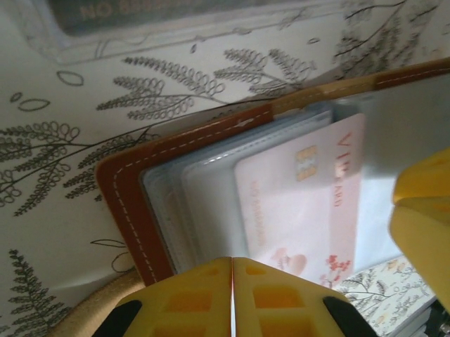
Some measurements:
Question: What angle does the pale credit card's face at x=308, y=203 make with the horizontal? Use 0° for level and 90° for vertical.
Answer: 2°

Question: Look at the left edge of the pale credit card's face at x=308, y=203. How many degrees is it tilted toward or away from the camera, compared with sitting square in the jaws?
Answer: 26° toward

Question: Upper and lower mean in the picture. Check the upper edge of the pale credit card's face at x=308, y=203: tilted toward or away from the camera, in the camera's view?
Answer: Toward

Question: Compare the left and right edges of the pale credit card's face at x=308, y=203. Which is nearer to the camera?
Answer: Left

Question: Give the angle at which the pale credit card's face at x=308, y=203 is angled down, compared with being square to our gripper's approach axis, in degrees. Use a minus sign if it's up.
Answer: -3

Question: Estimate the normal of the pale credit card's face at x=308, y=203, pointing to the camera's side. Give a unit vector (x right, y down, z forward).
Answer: x=0.43, y=0.34, z=-0.84

